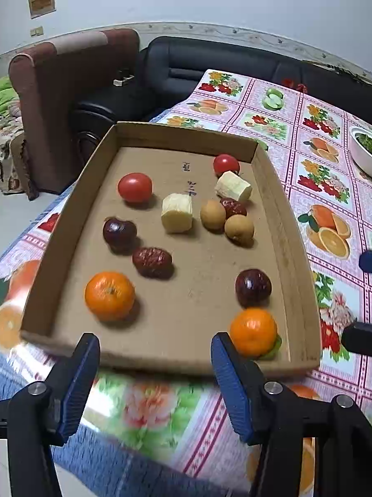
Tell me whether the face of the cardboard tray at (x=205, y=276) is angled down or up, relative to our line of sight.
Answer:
up
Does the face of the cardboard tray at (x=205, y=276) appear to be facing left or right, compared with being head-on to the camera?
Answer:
right
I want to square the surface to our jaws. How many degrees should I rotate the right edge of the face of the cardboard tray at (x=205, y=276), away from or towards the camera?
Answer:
0 degrees
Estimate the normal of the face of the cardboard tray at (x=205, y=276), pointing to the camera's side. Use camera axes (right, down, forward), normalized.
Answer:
(0.12, -0.63, -0.77)
